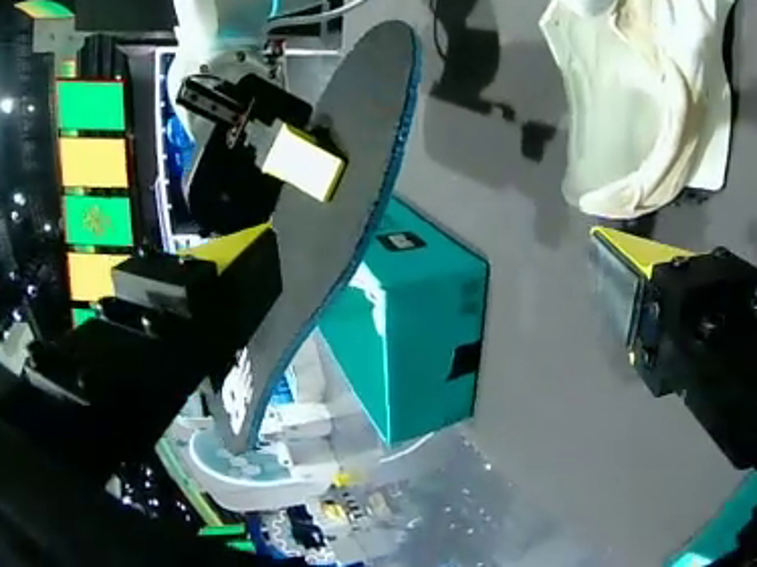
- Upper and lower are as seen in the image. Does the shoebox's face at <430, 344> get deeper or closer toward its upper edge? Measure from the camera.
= Closer
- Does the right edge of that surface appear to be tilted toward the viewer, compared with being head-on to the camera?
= Nope
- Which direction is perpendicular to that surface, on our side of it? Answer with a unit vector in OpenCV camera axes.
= (0.39, 0.44, -0.81)
